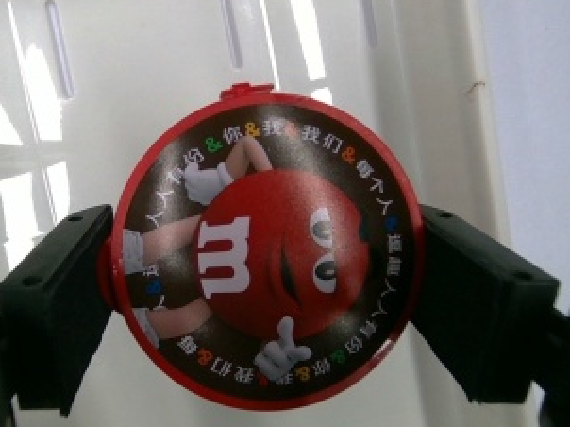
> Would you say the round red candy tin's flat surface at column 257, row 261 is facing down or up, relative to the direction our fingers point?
up
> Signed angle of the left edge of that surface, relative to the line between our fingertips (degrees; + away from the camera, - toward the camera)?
1
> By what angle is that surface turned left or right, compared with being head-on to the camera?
5° right
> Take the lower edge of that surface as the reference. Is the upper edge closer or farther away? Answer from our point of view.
closer
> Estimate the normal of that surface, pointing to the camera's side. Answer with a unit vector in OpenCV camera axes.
(0.14, 0.09, -0.99)
